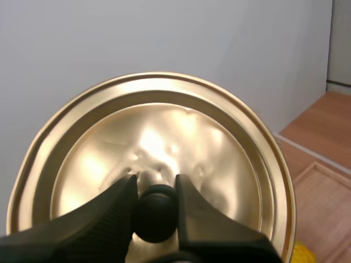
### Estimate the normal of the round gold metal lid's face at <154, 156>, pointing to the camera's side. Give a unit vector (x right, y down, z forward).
(-0.02, -0.10, -0.99)

